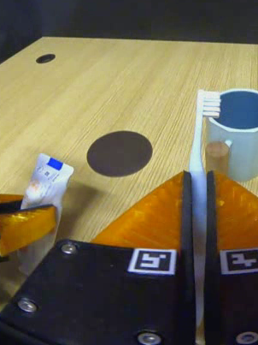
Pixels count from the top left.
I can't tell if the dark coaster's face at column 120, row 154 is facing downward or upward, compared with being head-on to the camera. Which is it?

up

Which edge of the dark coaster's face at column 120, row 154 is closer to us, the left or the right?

right

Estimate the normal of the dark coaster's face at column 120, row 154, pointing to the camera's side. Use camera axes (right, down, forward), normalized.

[-0.22, -0.53, -0.82]

